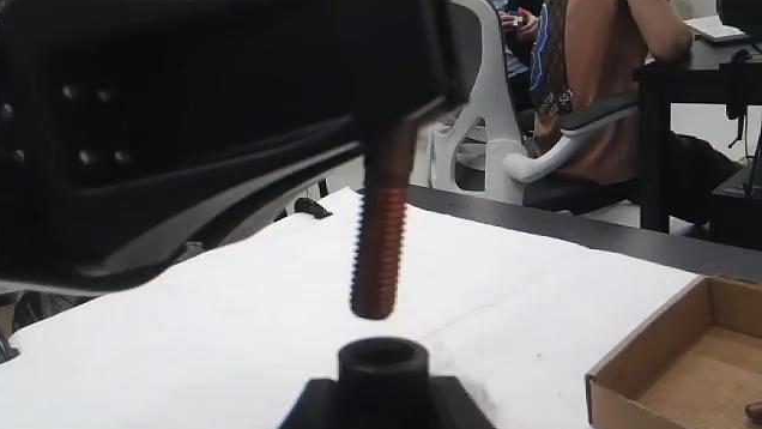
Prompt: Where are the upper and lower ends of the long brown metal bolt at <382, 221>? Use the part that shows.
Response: <393, 121> and <371, 319>

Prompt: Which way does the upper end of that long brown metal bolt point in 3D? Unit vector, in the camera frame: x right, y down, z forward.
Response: x=0.11, y=-0.98, z=-0.16

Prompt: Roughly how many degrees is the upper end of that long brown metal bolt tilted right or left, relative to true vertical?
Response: right by 18 degrees

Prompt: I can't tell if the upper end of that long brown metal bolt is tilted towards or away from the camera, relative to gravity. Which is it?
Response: away

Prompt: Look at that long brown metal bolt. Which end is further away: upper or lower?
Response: lower

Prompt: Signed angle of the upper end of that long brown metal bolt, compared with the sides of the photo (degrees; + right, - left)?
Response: 6

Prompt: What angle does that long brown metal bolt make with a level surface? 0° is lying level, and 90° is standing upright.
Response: 70 degrees

